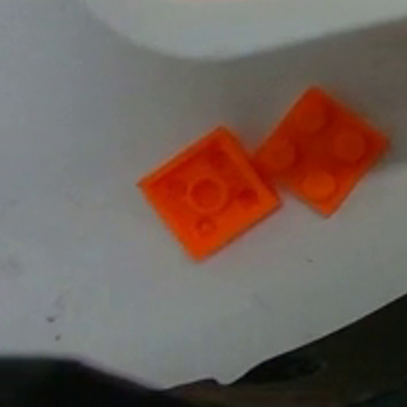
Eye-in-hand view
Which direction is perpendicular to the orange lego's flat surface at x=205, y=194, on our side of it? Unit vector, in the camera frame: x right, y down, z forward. x=-0.35, y=0.09, z=-0.93
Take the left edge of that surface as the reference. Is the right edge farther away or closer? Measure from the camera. closer
